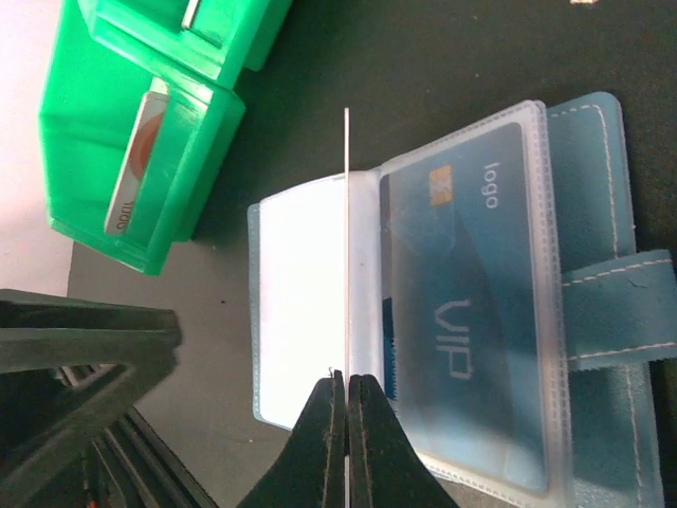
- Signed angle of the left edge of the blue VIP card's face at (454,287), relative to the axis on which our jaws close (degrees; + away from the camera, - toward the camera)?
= 50
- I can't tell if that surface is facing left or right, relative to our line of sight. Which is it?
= left
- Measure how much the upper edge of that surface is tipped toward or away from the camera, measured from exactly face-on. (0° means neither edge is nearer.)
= 2° away from the camera
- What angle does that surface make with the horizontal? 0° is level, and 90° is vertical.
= 3°
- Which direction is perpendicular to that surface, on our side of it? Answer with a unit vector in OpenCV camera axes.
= x=-0.76, y=-0.09, z=-0.64
